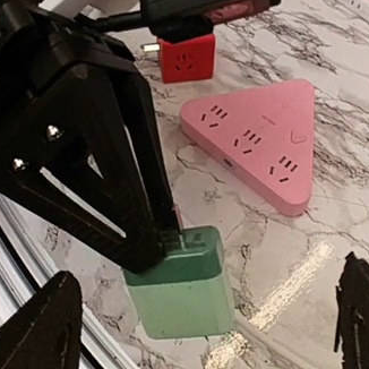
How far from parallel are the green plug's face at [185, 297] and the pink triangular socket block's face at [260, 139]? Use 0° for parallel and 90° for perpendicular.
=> 46°
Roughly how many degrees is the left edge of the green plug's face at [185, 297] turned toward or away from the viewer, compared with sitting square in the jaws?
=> 7° away from the viewer
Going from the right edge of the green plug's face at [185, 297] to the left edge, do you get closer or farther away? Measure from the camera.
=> farther away
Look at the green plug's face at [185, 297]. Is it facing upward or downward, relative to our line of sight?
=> downward
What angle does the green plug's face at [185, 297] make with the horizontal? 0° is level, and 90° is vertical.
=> 54°
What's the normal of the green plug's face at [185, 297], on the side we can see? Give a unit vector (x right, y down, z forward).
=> (-0.15, 0.36, -0.92)
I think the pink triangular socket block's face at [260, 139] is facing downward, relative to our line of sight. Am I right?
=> no
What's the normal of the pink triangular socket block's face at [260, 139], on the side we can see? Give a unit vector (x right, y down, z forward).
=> (-0.13, -0.42, -0.90)
